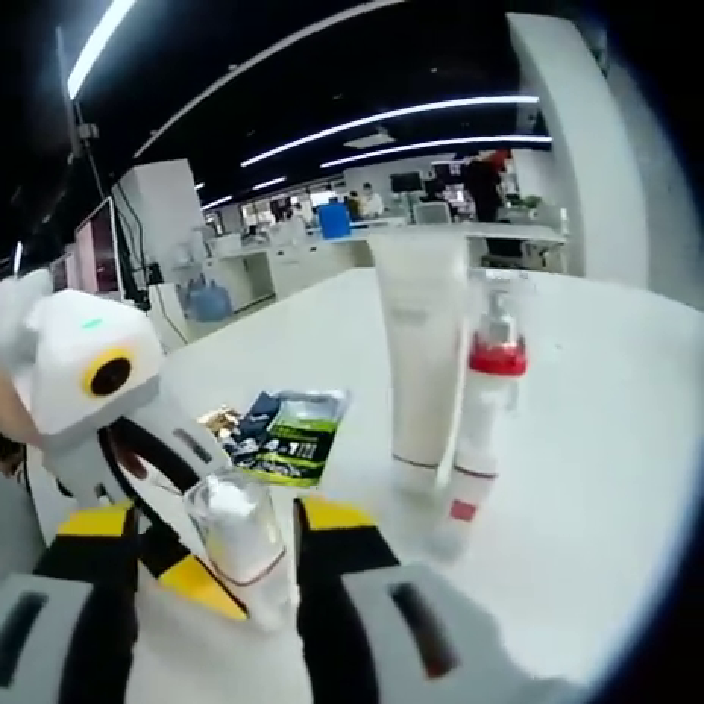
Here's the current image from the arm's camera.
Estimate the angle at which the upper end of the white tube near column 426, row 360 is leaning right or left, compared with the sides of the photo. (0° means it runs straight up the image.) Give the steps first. Ends: upper column 418, row 230; lower column 411, row 489
Result: 2° right
